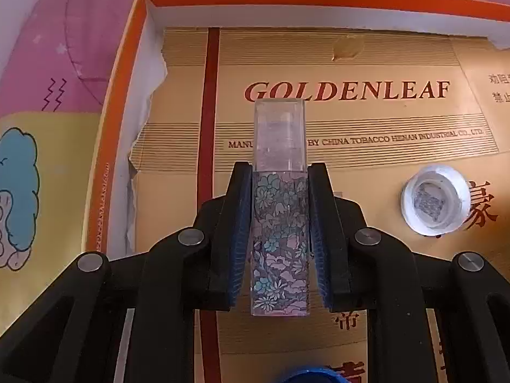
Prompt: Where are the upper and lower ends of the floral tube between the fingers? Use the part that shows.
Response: (x=281, y=99) and (x=278, y=316)

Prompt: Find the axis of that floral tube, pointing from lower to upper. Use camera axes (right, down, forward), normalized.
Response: x=0.04, y=-0.97, z=0.22

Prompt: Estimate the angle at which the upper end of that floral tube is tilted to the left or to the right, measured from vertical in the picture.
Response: 1 deg right.

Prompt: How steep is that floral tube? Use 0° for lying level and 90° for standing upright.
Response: 5 deg.

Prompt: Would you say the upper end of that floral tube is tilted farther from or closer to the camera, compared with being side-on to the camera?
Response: Farther.

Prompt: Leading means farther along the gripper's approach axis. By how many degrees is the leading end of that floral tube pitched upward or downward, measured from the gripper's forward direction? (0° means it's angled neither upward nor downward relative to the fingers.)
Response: 44 deg up.

